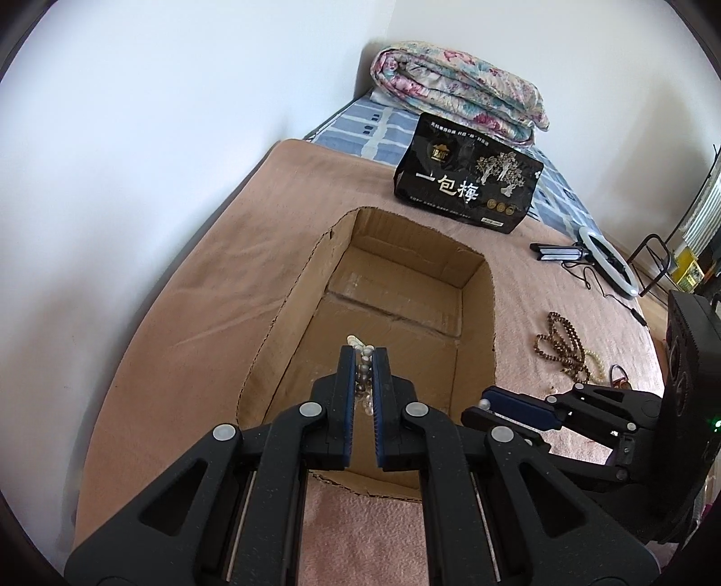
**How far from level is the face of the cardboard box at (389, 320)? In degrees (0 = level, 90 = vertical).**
1 deg.

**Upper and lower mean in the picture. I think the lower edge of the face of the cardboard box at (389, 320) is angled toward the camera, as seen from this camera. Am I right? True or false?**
True.

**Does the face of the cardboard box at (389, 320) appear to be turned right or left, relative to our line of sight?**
Right.

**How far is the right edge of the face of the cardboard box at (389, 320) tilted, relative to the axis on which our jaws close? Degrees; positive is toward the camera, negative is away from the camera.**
-12

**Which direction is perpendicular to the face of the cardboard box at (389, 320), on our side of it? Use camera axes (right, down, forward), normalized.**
x=0.22, y=-0.58, z=-0.78

